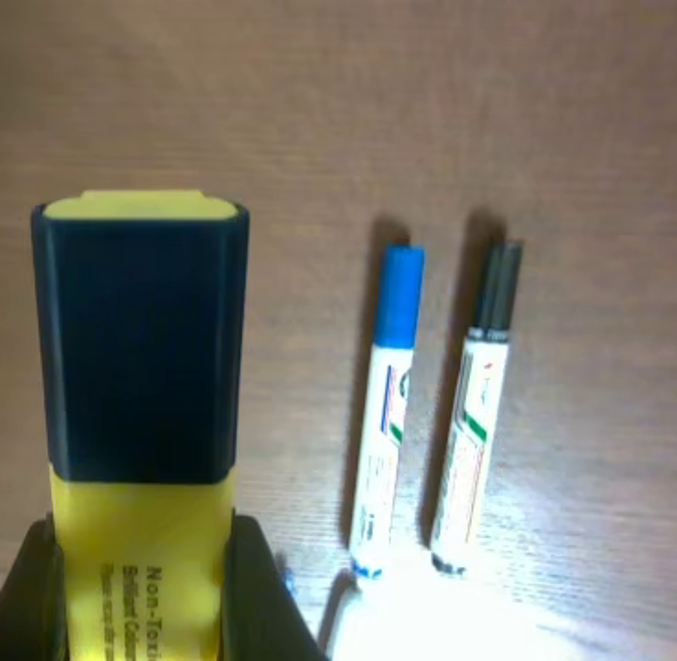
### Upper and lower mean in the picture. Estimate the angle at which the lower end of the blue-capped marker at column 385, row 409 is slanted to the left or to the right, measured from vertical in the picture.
left by 8 degrees

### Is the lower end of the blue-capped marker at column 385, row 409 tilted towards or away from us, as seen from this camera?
away

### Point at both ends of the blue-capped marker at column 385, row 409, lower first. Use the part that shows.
column 362, row 578 and column 406, row 247

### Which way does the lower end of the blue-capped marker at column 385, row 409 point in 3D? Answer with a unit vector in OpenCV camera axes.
x=-0.10, y=0.97, z=0.20

